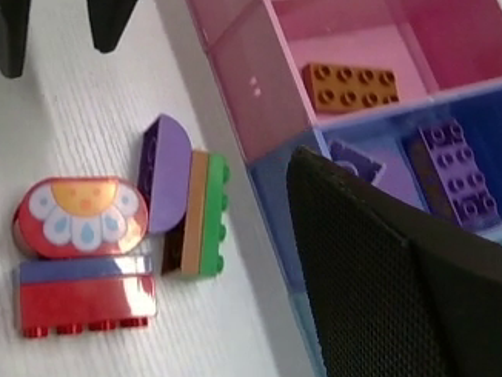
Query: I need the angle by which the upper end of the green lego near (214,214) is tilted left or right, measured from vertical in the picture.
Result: right by 4°
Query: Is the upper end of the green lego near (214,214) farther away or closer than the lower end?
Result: farther away
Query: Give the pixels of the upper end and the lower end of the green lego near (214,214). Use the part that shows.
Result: (219,154) and (209,277)
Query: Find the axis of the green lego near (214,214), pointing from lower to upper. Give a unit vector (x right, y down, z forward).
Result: (0.06, -0.96, 0.29)
